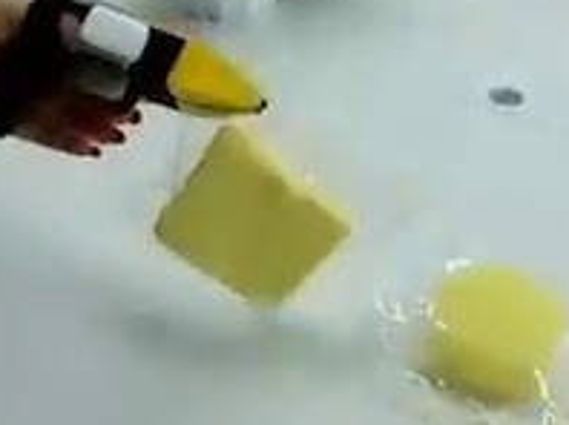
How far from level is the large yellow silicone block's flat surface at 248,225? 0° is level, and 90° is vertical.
76°.
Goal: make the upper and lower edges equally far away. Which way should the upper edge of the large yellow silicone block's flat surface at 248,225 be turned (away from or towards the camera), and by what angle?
Turn it 25° away from the camera.
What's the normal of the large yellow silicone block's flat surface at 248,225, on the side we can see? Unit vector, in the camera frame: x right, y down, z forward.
(-0.12, 0.39, -0.91)
